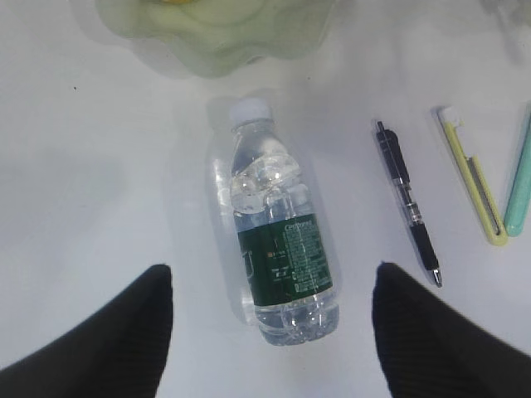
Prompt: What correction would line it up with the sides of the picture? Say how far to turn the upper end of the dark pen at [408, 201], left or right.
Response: turn it right by 19 degrees

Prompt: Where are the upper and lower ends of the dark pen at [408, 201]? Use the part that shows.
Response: [380, 120] and [438, 287]

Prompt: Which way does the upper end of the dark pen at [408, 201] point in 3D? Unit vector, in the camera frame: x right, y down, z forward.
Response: (-0.29, -0.95, 0.07)

